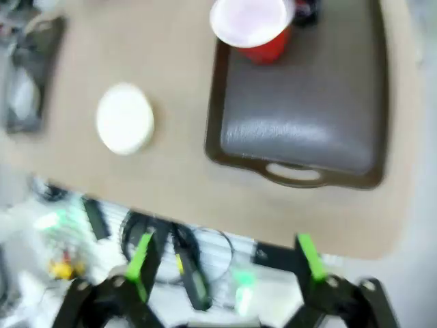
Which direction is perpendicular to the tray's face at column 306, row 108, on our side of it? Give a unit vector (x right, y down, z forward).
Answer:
[-0.29, 0.05, -0.96]
